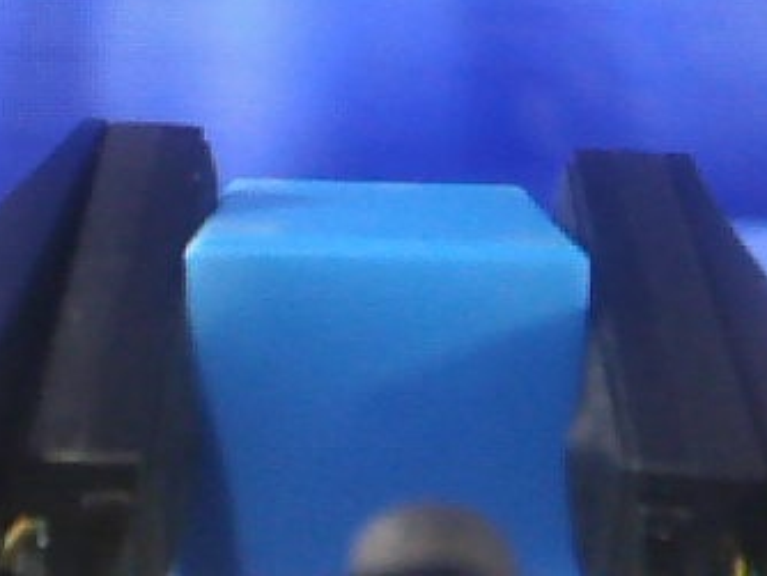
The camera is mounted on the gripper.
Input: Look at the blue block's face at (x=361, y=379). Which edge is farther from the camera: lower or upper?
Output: The lower edge.
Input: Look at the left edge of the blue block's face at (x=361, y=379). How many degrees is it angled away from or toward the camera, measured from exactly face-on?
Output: Toward the camera by 1°.
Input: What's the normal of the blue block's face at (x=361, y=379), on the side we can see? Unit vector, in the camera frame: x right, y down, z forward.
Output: (0.04, 0.34, -0.94)
